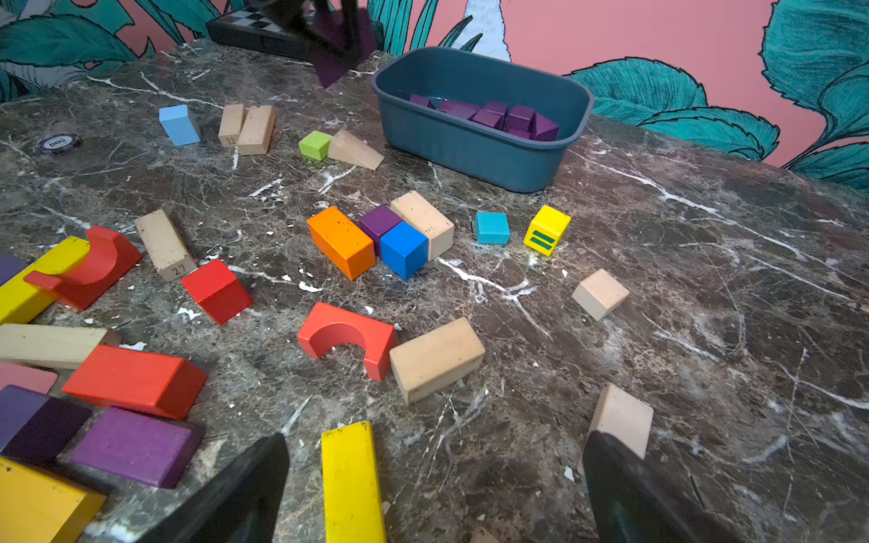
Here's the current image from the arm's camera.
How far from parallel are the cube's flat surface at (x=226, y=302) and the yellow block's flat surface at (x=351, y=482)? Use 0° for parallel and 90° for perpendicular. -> 88 degrees.
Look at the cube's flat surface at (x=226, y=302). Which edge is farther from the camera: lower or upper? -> The lower edge.
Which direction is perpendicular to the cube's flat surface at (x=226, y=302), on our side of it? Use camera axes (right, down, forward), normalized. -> [0.74, 0.53, -0.41]
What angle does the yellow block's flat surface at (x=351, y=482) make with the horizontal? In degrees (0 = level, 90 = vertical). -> 0 degrees.
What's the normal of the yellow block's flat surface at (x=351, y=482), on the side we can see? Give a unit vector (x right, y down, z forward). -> [0.05, -0.62, -0.78]
